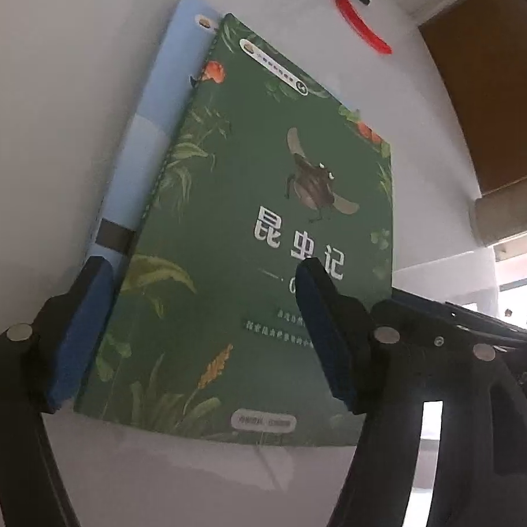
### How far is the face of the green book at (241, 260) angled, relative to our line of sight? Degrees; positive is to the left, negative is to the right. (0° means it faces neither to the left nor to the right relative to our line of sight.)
-36

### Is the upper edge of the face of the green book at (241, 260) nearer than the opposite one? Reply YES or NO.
NO

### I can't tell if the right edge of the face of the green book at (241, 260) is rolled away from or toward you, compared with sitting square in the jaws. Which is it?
away

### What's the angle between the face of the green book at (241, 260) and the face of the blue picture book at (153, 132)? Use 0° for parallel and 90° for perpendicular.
4°

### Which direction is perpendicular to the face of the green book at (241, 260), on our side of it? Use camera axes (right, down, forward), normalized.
[0.62, -0.15, -0.77]

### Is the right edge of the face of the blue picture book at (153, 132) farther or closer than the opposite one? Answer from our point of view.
farther

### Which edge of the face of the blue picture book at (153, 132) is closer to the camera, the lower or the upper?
lower

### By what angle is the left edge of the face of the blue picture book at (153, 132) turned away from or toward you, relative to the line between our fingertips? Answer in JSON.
{"direction": "toward", "degrees": 32}

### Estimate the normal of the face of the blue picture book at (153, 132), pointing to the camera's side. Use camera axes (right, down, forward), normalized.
[0.67, -0.13, -0.73]

